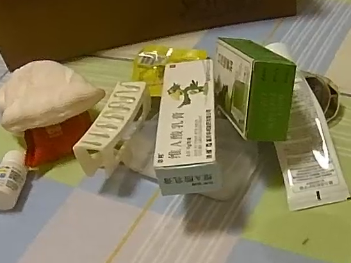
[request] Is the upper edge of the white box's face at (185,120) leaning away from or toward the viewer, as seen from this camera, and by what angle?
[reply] 53 degrees away from the viewer
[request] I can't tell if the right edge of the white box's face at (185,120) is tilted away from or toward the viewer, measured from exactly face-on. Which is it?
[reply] toward the viewer
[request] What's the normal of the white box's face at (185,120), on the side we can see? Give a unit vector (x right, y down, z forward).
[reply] (-0.17, -0.77, -0.61)
